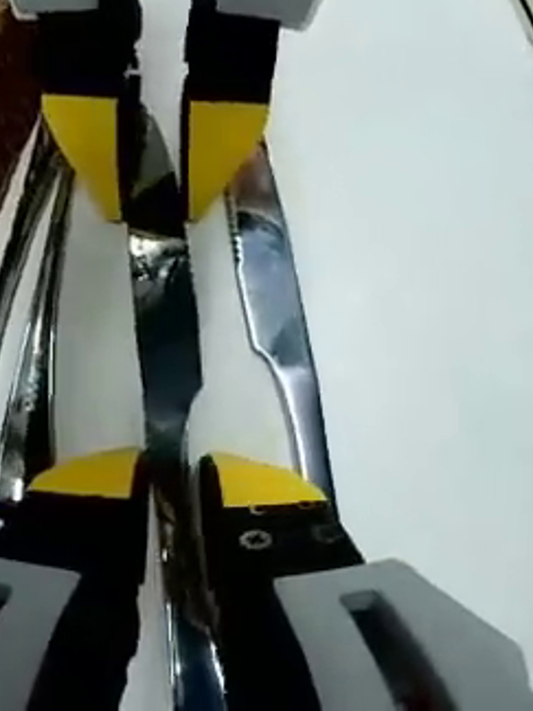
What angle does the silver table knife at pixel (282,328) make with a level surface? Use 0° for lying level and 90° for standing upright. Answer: 0 deg.
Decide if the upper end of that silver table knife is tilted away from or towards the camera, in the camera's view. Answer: Away from the camera.
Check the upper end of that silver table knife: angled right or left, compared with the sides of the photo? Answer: Left.
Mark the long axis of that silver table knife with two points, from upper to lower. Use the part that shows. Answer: (235,152) and (320,504)
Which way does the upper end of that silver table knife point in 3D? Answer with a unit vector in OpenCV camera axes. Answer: [-0.23, -0.97, 0.10]
